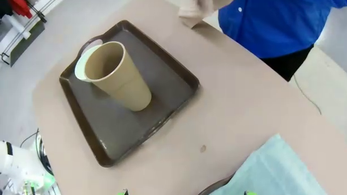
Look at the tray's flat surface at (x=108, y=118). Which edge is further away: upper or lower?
upper
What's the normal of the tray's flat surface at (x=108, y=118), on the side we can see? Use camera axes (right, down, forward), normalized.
(-0.28, -0.46, -0.84)
